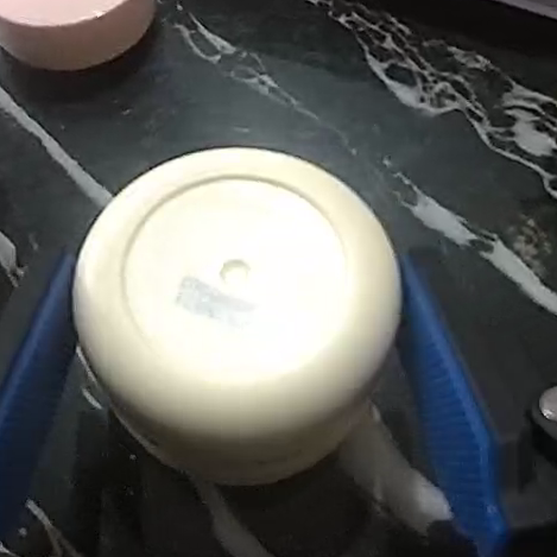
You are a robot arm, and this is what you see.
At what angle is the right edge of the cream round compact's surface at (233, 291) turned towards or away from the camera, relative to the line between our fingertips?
Towards by 4 deg.
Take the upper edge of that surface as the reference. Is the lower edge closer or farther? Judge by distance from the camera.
Closer.
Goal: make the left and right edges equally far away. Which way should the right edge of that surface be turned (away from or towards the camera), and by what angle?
Turn it away from the camera by 5 deg.
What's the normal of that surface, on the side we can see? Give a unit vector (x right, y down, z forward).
x=-0.02, y=-0.43, z=-0.90
